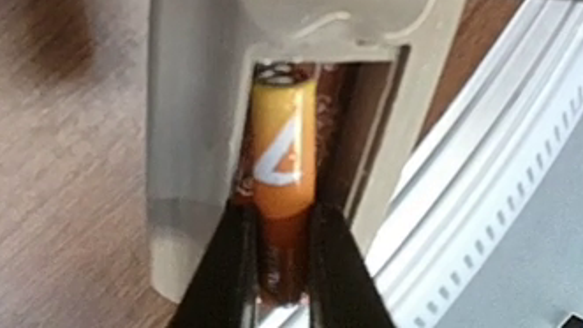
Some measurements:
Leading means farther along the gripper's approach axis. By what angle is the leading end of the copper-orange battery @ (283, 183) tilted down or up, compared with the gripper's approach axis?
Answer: 74° up
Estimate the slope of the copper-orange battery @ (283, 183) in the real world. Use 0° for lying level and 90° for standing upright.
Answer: 2°
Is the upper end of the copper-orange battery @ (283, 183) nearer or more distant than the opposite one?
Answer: Nearer
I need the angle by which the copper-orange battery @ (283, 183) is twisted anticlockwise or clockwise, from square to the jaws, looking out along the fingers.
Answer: 1° anticlockwise
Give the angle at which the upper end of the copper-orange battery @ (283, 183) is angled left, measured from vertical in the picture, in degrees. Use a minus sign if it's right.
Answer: 0
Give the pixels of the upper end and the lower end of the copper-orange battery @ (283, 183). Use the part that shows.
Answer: (283, 64) and (283, 302)
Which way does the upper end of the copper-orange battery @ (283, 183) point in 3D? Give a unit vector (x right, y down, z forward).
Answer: (0.00, -0.85, -0.53)
